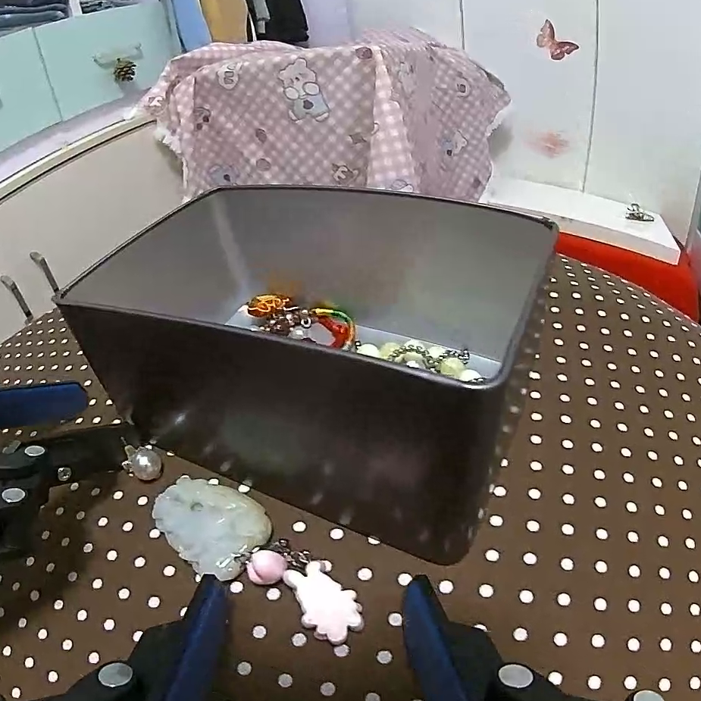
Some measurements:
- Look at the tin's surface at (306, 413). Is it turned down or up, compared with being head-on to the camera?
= down
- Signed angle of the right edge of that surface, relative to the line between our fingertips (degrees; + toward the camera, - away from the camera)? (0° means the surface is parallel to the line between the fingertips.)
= 30
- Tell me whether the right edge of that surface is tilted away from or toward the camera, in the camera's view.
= toward
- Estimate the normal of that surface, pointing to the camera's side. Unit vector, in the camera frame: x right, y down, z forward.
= [-0.45, 0.57, -0.69]
